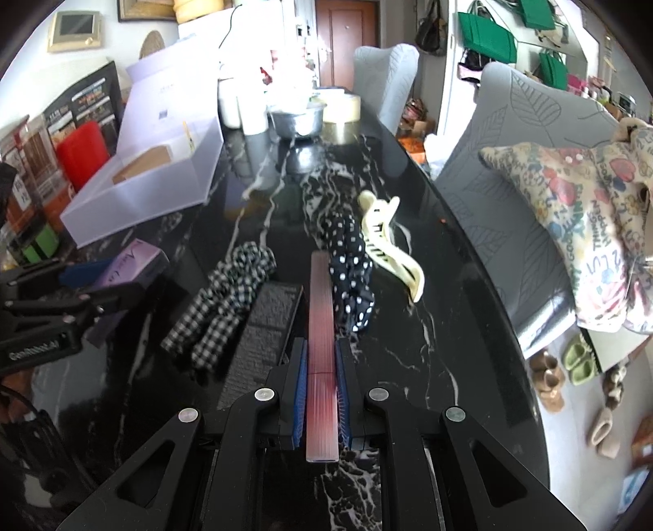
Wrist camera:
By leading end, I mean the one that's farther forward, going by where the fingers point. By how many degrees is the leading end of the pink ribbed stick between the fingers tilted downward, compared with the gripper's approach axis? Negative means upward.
-31
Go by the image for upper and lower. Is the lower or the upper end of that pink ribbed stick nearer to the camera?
lower
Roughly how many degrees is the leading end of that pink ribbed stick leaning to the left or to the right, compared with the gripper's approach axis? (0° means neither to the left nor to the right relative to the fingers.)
0 degrees
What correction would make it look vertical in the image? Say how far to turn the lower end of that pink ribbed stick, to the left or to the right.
0 degrees
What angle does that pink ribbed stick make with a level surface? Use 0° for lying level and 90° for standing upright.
4 degrees
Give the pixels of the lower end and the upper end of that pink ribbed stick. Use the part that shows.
320,462 and 321,251
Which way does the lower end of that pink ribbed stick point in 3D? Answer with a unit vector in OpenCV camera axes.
[0.01, 0.68, -0.73]
